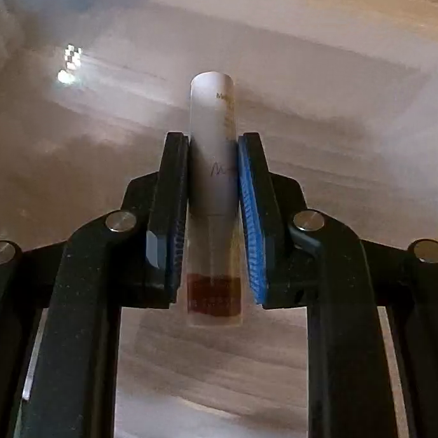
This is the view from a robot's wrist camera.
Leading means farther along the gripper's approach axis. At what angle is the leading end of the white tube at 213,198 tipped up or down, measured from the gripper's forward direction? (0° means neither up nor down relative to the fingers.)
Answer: up by 41°
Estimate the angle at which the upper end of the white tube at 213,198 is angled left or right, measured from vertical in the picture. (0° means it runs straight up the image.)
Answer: left by 1°
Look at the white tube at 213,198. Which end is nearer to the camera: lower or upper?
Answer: the lower end
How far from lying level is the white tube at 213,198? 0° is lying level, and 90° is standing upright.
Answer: 7°
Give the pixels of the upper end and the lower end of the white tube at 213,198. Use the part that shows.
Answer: 211,71 and 215,323
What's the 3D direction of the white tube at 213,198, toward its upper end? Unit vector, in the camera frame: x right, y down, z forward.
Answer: [-0.02, -0.98, 0.17]
